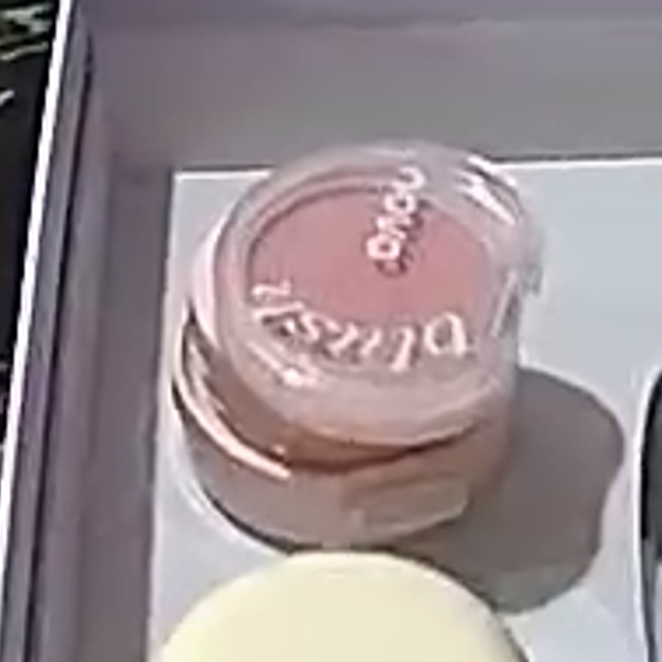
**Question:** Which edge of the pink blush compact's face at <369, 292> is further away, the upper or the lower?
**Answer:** upper

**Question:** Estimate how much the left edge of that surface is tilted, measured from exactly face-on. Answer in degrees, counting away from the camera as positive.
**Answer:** -5

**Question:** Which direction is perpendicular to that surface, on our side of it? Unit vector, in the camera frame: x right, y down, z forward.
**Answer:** (0.05, -0.65, -0.76)

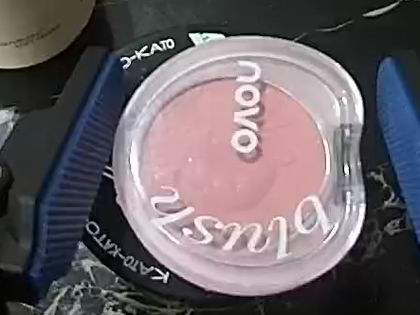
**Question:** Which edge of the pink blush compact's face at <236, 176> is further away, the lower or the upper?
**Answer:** upper

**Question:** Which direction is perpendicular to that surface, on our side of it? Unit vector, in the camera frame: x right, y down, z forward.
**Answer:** (-0.03, -0.23, -0.97)

